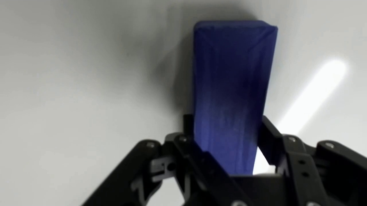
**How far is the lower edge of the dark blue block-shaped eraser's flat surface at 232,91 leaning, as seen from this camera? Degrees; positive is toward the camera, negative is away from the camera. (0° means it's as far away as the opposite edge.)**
-19

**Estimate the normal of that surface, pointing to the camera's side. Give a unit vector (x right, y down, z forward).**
x=-0.02, y=0.37, z=-0.93

